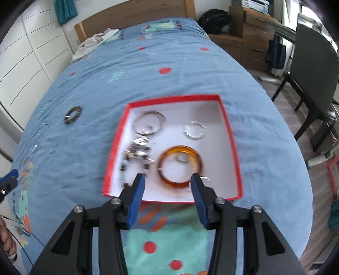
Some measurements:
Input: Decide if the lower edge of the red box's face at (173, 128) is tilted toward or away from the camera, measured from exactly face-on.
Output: toward
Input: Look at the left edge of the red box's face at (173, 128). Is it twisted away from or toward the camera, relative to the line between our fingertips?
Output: away
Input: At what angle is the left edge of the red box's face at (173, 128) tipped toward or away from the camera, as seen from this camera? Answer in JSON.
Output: {"direction": "away", "degrees": 10}
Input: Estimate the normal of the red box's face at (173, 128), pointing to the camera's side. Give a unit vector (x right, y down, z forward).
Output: (-0.16, -0.55, -0.82)
